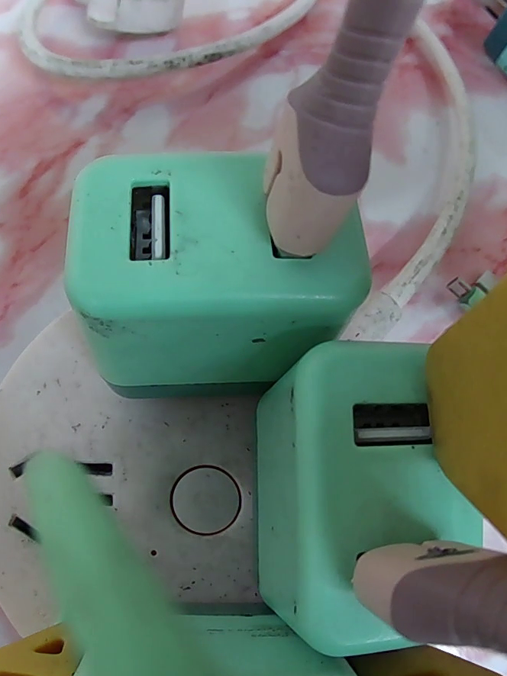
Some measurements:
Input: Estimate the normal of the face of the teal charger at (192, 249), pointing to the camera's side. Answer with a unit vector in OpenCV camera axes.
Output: (0.11, -0.30, -0.95)
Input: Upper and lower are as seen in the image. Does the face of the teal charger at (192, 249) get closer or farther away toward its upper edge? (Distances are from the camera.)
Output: farther away
